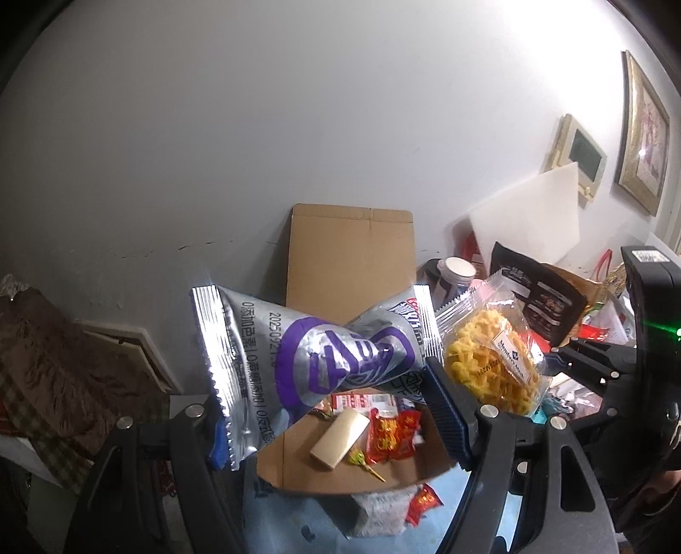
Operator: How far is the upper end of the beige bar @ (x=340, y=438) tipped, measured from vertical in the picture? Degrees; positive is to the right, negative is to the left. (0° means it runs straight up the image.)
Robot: 38
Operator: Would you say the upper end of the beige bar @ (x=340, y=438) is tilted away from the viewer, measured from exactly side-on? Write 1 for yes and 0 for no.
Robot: 1
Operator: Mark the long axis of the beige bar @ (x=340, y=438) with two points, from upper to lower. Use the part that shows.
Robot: (x=359, y=412) and (x=320, y=463)
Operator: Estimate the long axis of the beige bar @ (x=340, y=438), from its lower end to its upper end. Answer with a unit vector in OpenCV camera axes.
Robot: [0.57, -0.51, 0.65]
